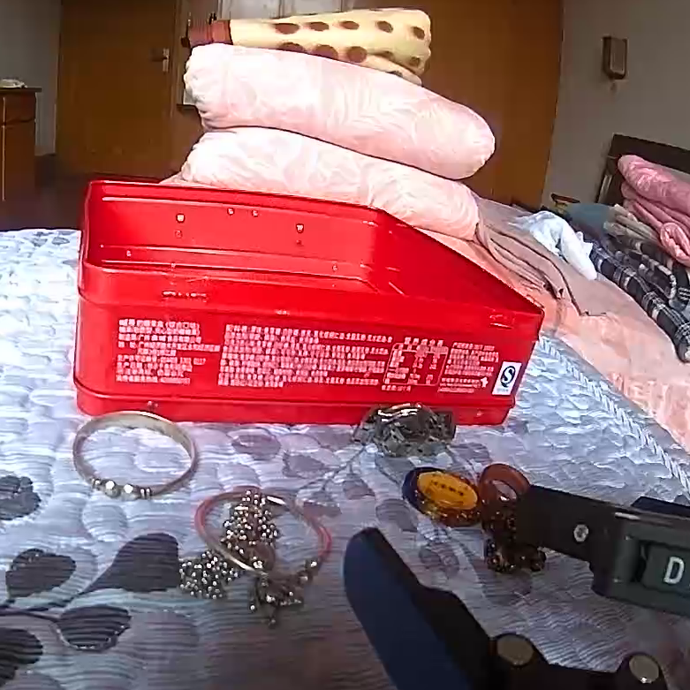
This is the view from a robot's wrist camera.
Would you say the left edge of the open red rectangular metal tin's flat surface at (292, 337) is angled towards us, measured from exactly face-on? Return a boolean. True
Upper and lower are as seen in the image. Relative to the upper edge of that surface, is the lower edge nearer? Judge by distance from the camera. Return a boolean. False
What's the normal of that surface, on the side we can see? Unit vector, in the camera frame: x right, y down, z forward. x=0.38, y=0.43, z=-0.81
